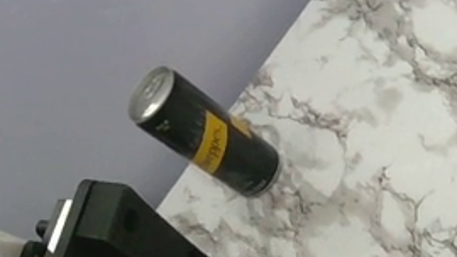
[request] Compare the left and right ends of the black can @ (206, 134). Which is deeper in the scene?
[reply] The right end
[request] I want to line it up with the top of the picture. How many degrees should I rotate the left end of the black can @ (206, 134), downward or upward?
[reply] Turn it downward by 37 degrees
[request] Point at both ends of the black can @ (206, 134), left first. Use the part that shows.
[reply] (139, 84) and (271, 183)
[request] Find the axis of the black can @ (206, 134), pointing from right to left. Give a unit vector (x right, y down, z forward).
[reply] (-0.66, -0.51, -0.55)
